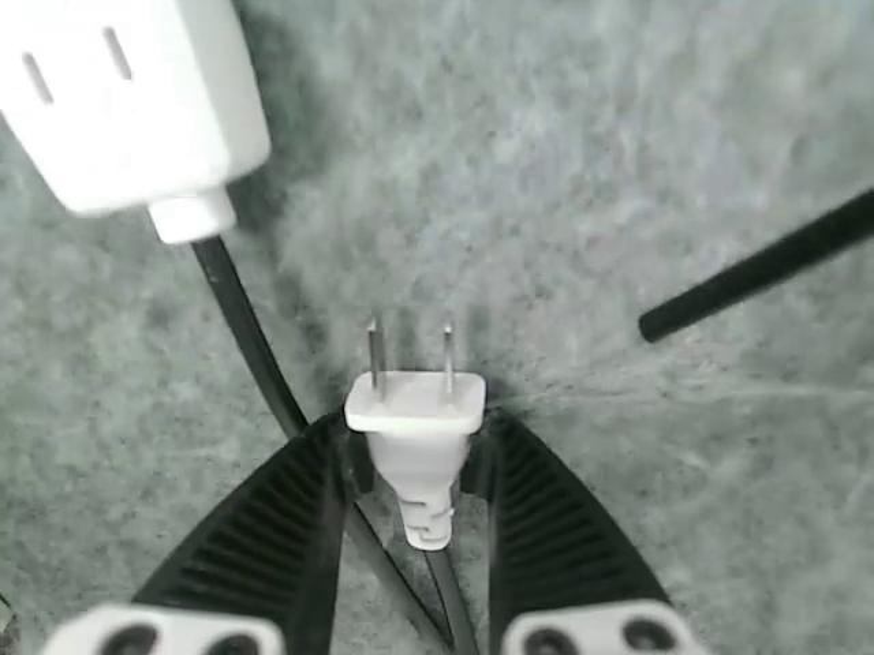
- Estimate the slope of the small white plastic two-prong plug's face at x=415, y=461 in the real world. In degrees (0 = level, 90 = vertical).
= 10 degrees
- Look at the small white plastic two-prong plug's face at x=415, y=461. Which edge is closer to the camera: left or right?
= the right edge
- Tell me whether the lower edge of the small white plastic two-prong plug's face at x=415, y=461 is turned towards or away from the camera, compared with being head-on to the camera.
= away from the camera
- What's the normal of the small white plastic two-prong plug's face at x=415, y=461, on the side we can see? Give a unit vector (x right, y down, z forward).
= (-0.09, 0.60, -0.79)
